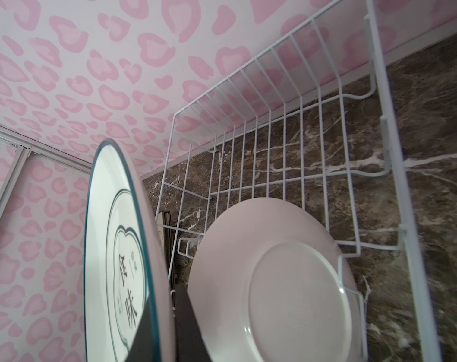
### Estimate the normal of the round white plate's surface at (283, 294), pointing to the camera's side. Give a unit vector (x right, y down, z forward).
(0.51, -0.25, -0.82)

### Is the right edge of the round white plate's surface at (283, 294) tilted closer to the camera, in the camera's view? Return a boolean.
false

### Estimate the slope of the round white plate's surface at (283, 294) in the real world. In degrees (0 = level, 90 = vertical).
68°

